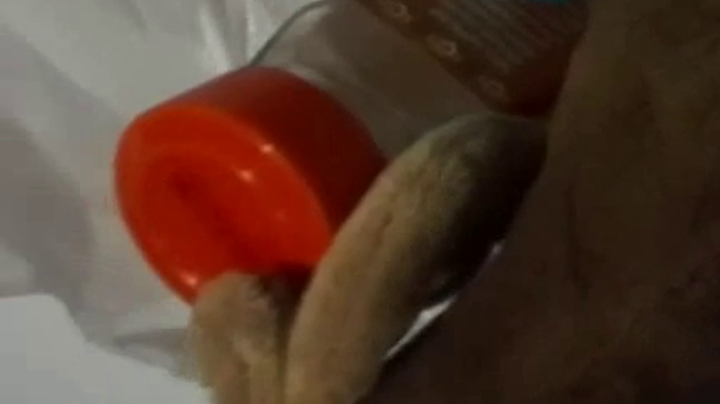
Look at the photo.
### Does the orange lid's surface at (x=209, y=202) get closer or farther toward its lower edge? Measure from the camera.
farther

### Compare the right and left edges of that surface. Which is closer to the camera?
right

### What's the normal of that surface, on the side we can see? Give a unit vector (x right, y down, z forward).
x=-0.68, y=0.42, z=-0.60

